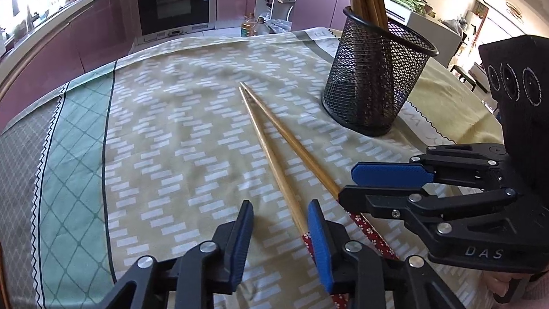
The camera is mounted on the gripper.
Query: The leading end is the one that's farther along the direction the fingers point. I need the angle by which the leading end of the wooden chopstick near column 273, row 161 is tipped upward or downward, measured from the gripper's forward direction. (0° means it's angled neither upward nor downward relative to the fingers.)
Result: Up by 40°
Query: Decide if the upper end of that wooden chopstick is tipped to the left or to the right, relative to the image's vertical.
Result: Left
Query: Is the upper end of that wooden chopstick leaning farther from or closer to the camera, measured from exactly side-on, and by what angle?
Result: Farther by 36°
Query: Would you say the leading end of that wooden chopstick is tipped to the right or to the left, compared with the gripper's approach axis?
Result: Left
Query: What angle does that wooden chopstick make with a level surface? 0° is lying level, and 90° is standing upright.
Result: 0°
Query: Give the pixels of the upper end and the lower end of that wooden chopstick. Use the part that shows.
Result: column 239, row 86 and column 307, row 234
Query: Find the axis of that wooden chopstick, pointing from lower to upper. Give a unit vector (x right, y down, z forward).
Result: (-0.36, -0.77, 0.53)
